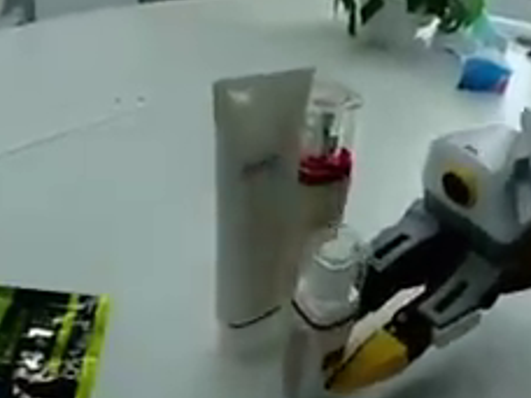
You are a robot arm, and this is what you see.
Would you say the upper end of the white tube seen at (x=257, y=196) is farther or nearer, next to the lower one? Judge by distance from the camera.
nearer
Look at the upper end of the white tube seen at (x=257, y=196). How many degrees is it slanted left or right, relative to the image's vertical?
1 degree right
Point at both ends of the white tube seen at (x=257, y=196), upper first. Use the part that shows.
(x=262, y=66) and (x=255, y=327)
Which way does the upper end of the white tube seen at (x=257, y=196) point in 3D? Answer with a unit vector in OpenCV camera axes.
(0.03, -0.84, -0.55)
